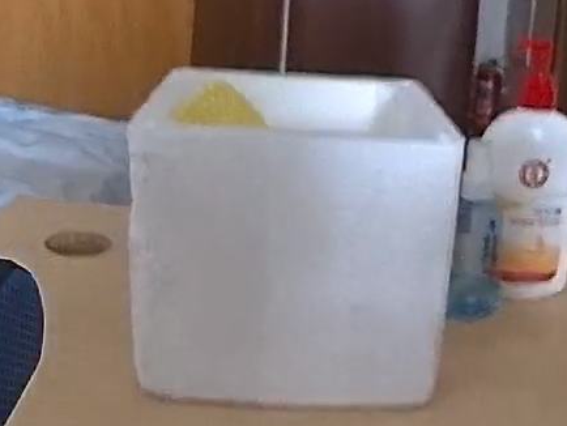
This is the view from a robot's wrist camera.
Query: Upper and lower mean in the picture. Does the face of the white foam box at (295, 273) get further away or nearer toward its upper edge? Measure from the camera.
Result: Nearer.
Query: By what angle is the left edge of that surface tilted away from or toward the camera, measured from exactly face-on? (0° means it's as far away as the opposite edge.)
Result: 0°.
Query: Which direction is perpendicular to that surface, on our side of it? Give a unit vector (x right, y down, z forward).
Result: (-0.02, 0.33, -0.94)
